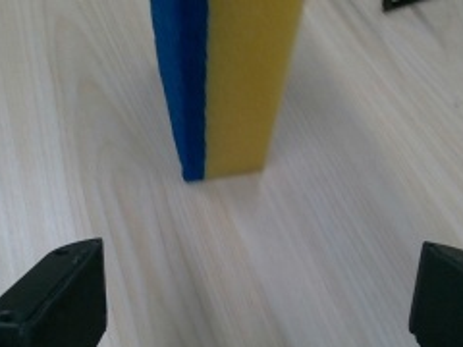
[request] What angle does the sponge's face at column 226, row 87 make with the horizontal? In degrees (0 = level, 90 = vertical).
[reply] 88°
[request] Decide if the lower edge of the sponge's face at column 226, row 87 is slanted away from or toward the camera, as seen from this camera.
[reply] away
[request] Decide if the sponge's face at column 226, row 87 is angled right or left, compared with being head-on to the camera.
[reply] right
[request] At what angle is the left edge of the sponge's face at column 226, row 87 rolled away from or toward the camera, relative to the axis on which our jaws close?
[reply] toward by 11°
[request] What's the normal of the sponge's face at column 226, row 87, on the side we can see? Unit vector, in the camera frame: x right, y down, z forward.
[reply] [0.20, 0.84, -0.51]
